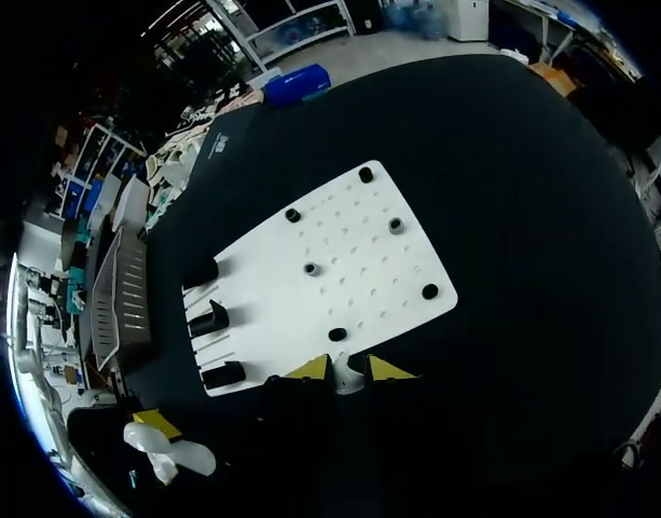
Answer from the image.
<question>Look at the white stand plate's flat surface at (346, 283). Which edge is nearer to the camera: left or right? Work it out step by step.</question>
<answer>Normal (right, down, forward): [-0.35, -0.23, -0.91]
Result: right</answer>
